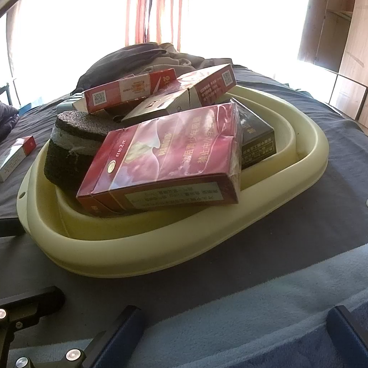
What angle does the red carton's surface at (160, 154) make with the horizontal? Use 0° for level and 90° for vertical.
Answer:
17 degrees
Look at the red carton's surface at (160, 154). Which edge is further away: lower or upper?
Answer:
The upper edge
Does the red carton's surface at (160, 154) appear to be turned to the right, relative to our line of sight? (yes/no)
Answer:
No
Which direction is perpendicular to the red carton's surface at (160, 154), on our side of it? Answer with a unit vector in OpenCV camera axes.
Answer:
[-0.33, -0.64, -0.70]
